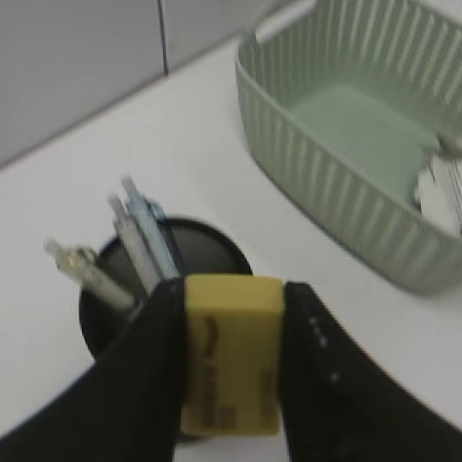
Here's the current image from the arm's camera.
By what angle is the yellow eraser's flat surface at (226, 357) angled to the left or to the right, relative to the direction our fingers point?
4° right.
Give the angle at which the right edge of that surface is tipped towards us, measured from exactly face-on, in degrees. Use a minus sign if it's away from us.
-5
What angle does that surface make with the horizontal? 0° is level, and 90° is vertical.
56°.
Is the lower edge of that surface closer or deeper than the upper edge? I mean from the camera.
Deeper.
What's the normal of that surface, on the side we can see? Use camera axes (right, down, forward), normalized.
(0.08, 0.43, -0.90)
